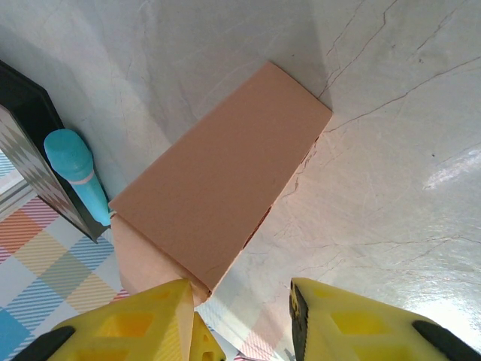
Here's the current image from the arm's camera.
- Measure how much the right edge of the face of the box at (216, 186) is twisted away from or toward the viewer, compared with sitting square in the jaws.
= 15 degrees away
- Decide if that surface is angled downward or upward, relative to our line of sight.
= up
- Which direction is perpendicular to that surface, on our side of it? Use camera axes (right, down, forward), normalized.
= x=0.25, y=-0.45, z=-0.86
